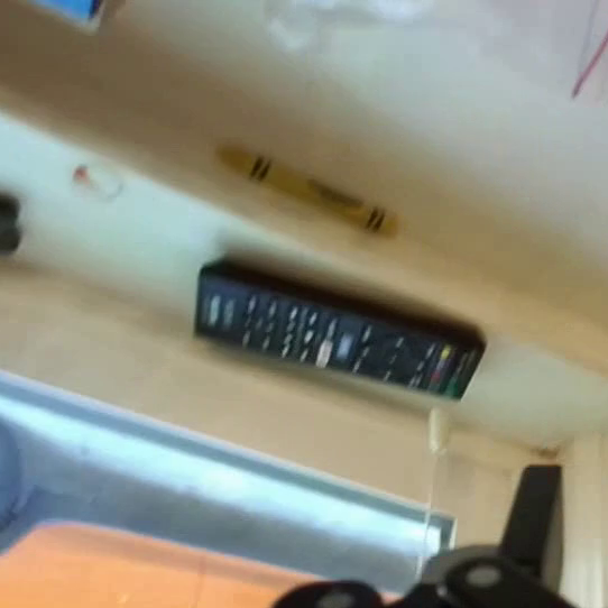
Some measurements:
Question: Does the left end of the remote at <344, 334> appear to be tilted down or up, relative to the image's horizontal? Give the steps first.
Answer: Ends: left <194, 293>; right <479, 372>
Result: up

